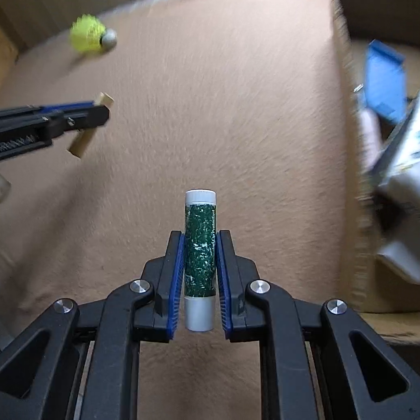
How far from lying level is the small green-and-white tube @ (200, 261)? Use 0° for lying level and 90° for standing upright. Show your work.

Ends: upper (199, 189); lower (201, 331)
Axis, lower to upper (right, down, forward): [-0.02, -0.99, 0.12]
Up: [-0.31, -0.24, -0.92]
Result: 7°.

